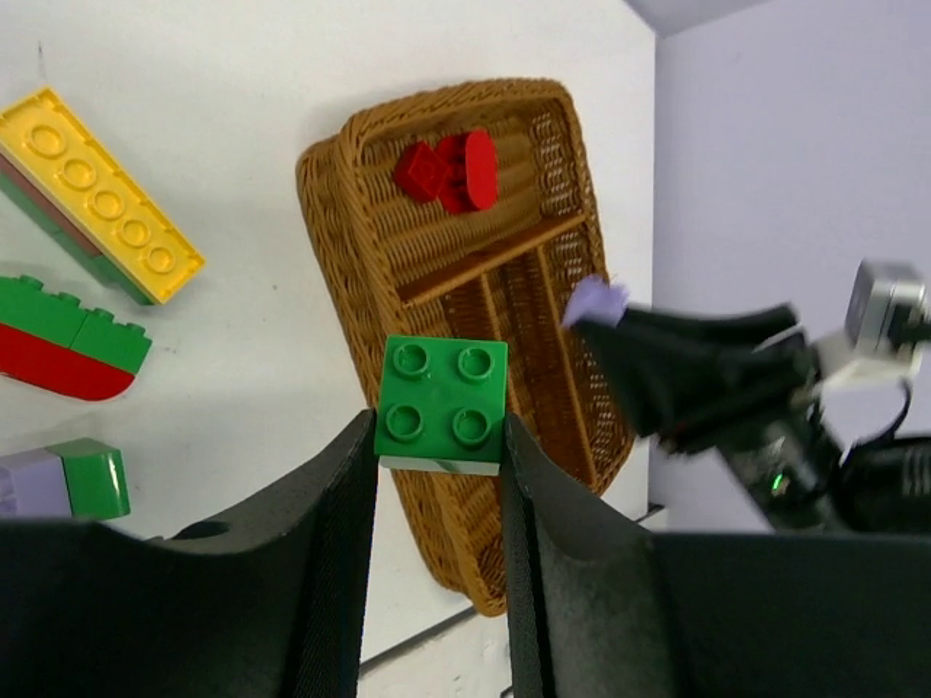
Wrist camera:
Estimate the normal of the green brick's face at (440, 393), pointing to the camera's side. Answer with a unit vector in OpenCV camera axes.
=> (0.00, -0.40, -0.91)
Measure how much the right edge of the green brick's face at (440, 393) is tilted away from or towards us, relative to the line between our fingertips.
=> 0°
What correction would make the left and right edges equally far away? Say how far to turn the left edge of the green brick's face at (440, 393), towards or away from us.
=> turn it towards us by 3°
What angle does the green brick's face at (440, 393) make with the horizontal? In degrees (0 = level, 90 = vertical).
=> 54°
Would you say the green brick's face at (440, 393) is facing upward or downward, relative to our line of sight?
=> upward
